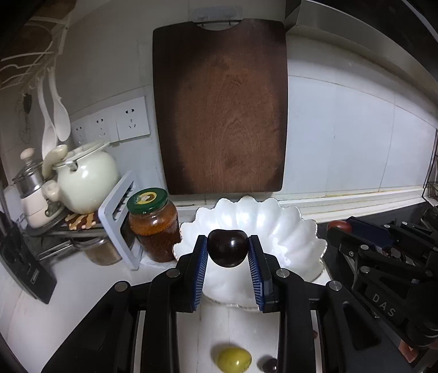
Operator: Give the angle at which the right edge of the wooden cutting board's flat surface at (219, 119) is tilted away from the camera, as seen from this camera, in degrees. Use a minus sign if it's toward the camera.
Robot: -2
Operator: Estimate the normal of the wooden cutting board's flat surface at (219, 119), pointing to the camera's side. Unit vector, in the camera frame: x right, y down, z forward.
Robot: [-0.03, 0.46, -0.89]
